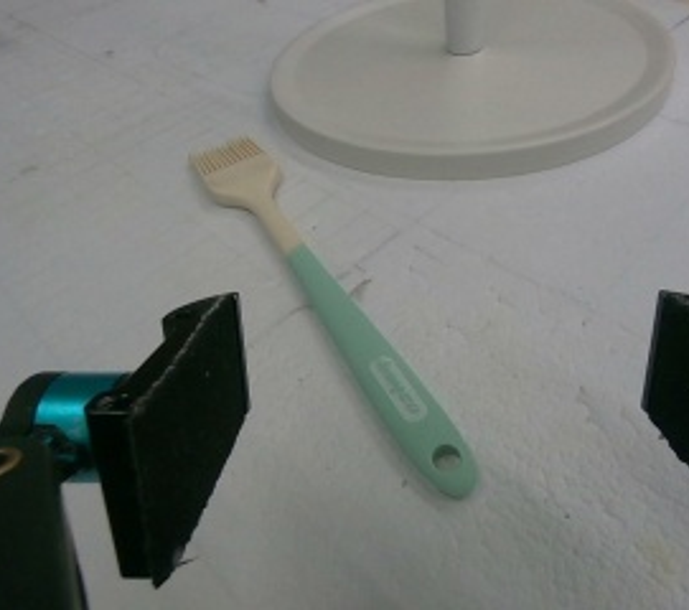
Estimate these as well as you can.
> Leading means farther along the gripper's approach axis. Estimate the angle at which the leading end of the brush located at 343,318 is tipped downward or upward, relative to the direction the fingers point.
Up by 26°.
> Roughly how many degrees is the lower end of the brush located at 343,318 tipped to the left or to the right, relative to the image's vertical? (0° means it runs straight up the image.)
Right by 35°.
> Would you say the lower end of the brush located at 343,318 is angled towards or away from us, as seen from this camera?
Towards.
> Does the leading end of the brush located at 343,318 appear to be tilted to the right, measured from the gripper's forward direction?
Nope.
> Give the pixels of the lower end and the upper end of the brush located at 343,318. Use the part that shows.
468,494 and 216,139
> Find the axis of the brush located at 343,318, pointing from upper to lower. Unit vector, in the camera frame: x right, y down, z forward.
(0.44, 0.61, -0.66)
